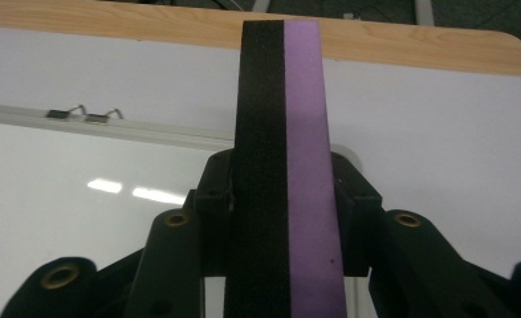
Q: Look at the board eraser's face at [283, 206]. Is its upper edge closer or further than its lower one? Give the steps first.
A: Normal (right, down, forward): x=0.02, y=-0.45, z=-0.89
Result: further
